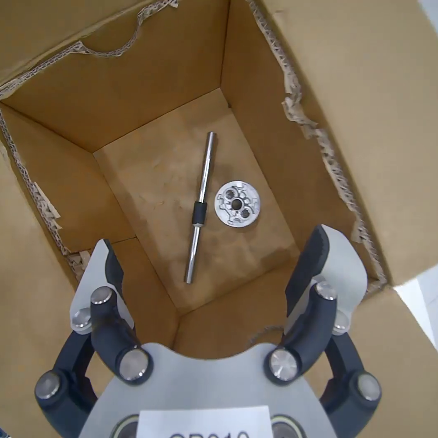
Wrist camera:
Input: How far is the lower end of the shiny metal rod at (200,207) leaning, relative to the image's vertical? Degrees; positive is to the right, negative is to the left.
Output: -9
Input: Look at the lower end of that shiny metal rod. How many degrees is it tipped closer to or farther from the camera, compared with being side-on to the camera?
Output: 0°
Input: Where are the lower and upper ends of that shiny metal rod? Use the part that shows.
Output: (187,283) and (212,131)
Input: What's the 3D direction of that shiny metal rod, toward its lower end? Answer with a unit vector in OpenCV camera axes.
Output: (-0.16, 0.99, 0.04)
